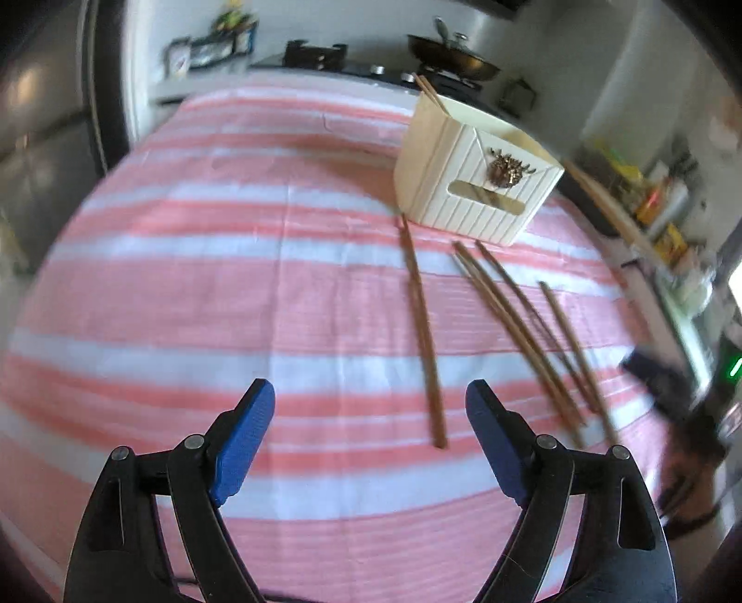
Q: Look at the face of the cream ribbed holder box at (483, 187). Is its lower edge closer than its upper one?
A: No
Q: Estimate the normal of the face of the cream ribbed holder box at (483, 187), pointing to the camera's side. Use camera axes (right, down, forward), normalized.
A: x=0.01, y=0.81, z=-0.59
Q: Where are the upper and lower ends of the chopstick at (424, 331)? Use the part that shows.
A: (400, 213) and (440, 449)
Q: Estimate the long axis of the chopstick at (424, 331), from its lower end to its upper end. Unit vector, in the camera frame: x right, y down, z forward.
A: x=-0.06, y=-0.82, z=0.57
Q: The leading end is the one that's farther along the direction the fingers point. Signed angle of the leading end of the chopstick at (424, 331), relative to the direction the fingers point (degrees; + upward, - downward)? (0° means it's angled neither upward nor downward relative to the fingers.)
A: 41
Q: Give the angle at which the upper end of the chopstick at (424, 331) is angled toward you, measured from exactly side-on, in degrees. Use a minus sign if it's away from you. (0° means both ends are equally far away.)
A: -34
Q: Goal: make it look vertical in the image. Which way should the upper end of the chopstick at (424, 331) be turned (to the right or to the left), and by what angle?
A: Turn it 10° to the right
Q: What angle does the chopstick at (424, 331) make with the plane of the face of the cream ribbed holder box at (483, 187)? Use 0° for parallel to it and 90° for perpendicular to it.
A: 87°
